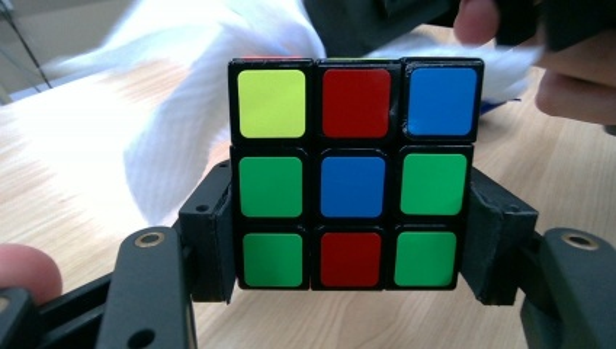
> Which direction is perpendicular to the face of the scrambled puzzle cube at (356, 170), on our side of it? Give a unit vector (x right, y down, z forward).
(-0.03, 0.21, -0.98)
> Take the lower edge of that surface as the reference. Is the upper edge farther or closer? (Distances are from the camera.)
closer
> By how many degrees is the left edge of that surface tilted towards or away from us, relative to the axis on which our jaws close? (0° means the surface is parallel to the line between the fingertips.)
away from us by 2 degrees
